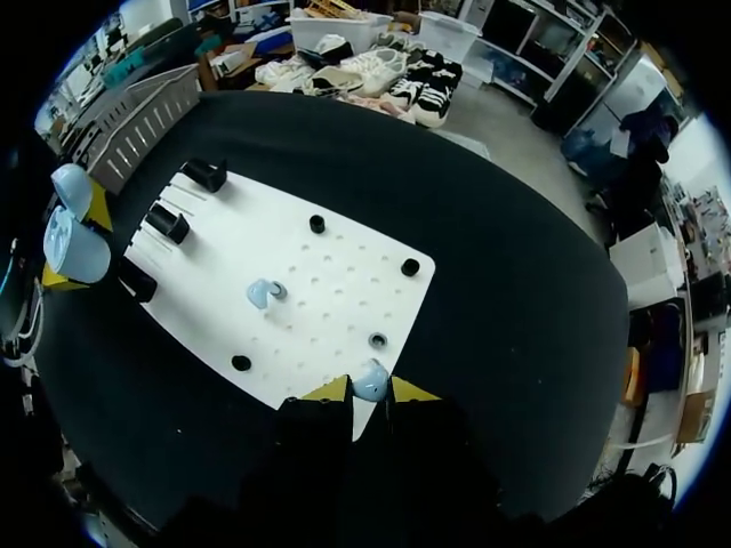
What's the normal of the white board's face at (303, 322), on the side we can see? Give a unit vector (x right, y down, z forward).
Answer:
x=0.09, y=-0.31, z=-0.95
